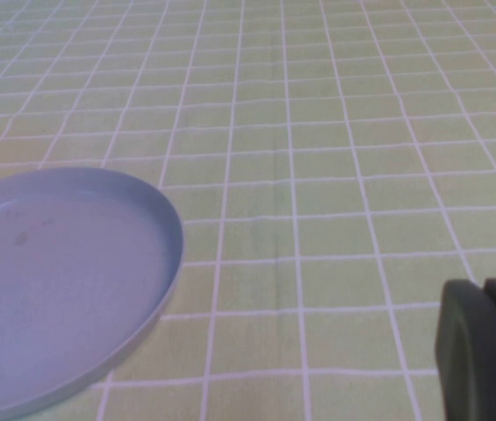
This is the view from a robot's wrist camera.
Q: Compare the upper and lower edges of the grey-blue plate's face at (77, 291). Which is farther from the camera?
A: Upper.
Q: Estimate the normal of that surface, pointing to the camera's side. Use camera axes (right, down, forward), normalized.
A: [-0.06, -0.75, -0.65]
